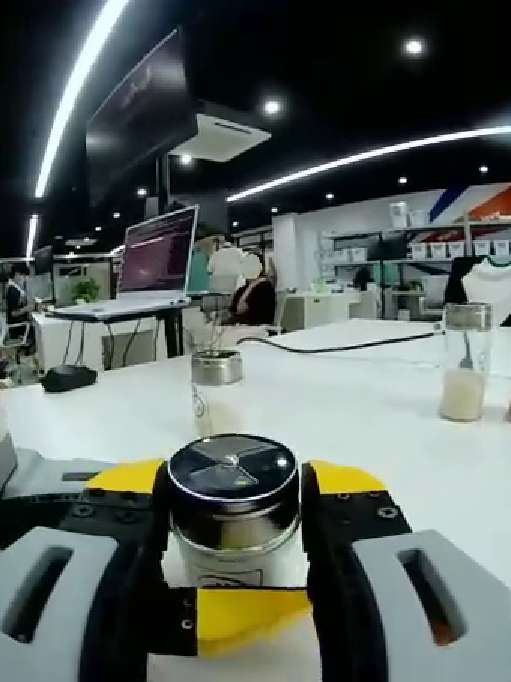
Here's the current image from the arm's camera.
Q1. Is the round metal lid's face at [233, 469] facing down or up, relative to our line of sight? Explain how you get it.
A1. Normal (right, down, forward): x=-0.02, y=-0.96, z=-0.29
Result: Up

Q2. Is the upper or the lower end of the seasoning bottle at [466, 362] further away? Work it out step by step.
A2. Ends: upper [467, 304]; lower [461, 420]
Axis, lower to upper (right, down, forward): x=-0.06, y=-0.99, z=-0.13
Result: Lower

